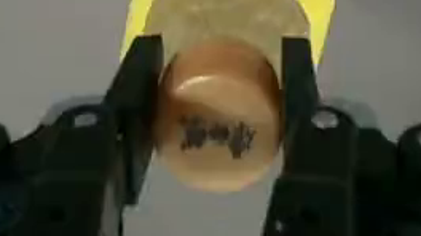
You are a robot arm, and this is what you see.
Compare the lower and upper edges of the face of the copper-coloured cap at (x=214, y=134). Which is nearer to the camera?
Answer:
upper
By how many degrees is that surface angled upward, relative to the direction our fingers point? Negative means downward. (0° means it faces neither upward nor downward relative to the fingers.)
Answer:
2
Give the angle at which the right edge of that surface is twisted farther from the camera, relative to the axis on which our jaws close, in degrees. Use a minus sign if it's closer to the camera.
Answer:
5
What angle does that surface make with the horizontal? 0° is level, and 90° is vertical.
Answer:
3°
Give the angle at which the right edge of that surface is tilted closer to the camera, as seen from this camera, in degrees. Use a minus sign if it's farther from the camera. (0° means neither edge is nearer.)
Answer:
-1
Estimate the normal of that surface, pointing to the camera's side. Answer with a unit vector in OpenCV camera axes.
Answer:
(0.00, 0.46, -0.89)
